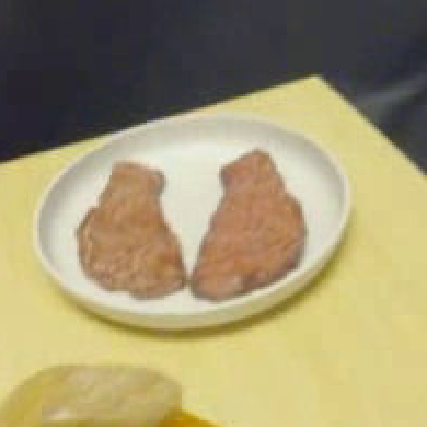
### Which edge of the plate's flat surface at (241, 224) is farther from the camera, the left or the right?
The left edge.

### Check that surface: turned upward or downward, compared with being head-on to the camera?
Upward.

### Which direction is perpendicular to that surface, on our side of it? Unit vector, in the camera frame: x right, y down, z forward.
[-0.14, -0.72, -0.68]

